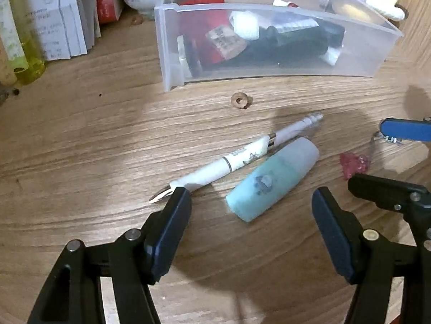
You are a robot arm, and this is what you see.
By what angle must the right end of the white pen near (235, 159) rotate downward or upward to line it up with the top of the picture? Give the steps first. Ends: right (322, 116); left (148, 200)
Result: turn it 26° down
